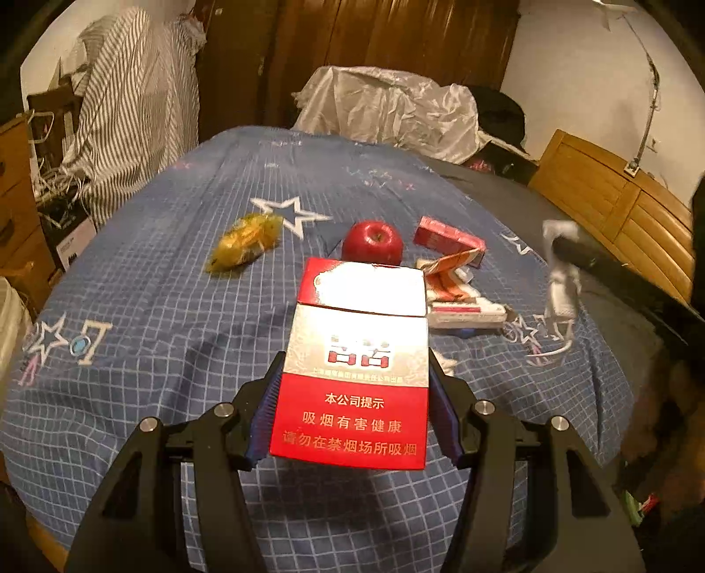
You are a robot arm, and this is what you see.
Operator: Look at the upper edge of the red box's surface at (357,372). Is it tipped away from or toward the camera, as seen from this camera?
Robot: Away from the camera
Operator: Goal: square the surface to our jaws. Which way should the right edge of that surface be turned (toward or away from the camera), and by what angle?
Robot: Turn it 2° toward the camera
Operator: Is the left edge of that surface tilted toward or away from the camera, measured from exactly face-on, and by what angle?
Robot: 3° toward the camera
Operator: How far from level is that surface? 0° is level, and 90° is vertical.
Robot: 18°
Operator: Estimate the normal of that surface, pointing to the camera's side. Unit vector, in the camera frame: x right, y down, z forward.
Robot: (0.04, -0.58, -0.82)
